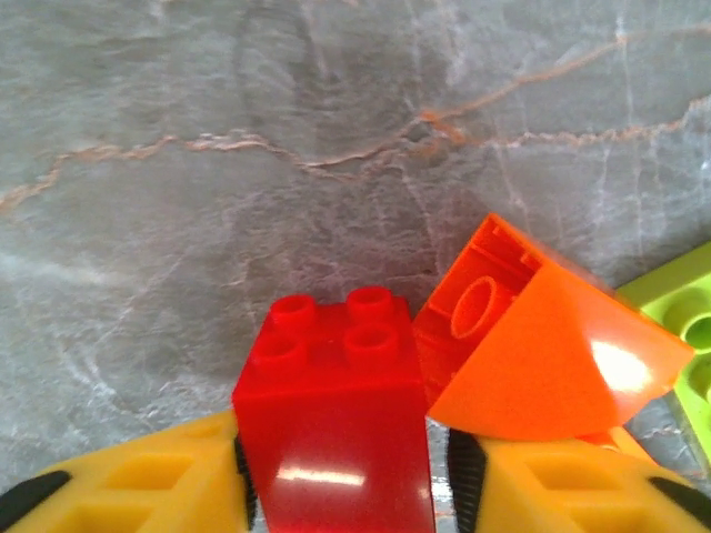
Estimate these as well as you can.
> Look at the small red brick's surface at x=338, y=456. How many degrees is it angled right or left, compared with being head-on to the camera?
Left by 5 degrees.
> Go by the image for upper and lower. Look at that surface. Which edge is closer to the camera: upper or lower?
The upper edge.
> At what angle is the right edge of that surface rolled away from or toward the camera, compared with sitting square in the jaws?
Toward the camera by 2 degrees.
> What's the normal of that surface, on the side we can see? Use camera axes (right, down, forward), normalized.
x=-0.03, y=0.34, z=-0.94
